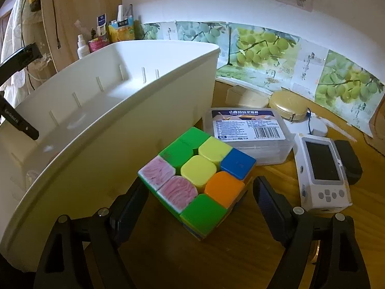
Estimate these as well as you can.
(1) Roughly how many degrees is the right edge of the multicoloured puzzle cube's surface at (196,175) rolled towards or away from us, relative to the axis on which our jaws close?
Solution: 0 deg
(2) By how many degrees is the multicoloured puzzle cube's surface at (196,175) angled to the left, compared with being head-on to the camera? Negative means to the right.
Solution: 2
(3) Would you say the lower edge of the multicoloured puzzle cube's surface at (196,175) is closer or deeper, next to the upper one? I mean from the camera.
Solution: closer
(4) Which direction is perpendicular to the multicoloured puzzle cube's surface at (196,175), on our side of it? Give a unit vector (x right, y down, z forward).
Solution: x=-0.04, y=-0.62, z=-0.78
